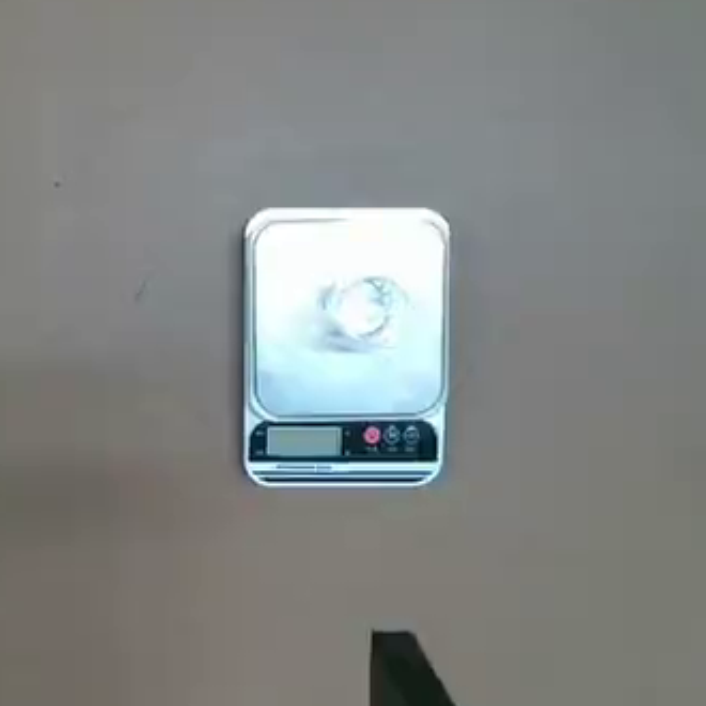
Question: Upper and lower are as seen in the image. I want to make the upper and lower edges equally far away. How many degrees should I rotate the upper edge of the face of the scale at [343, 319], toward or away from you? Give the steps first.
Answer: Normal (right, down, forward): [0.19, 0.14, -0.97]
Result: Turn it away from me by 6°.

